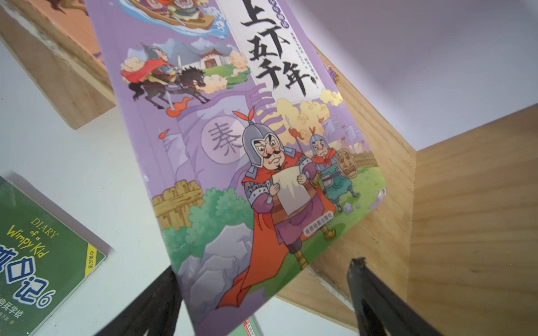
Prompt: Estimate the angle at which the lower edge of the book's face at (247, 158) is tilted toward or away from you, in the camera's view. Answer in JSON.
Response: {"direction": "toward", "degrees": 21}

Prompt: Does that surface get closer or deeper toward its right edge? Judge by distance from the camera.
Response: deeper

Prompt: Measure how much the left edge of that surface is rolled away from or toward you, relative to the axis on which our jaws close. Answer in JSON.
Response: {"direction": "toward", "degrees": 25}

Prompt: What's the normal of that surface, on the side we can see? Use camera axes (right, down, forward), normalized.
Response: x=0.45, y=-0.29, z=-0.84

